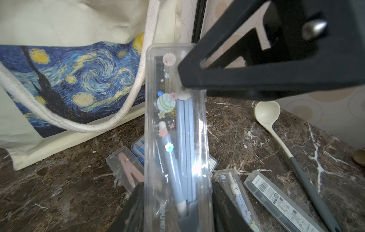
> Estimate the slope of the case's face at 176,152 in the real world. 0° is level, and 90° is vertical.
35 deg
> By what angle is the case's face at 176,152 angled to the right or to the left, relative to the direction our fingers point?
1 deg left
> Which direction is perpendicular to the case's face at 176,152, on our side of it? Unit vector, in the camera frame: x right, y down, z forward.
x=0.02, y=-0.20, z=-0.98
